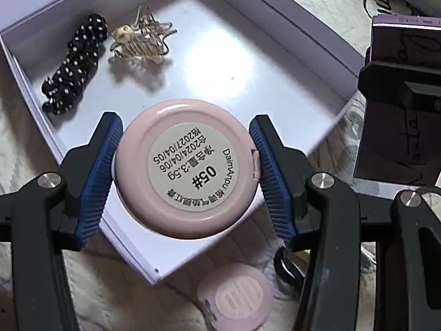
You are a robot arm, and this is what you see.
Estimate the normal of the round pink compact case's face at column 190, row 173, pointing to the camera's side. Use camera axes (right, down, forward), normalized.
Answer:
[0.29, -0.16, -0.94]
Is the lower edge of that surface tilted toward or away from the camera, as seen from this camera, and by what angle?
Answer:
toward by 8°
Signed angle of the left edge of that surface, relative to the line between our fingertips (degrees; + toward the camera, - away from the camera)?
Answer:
10
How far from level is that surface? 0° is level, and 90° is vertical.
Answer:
8°
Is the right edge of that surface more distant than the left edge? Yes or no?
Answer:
yes
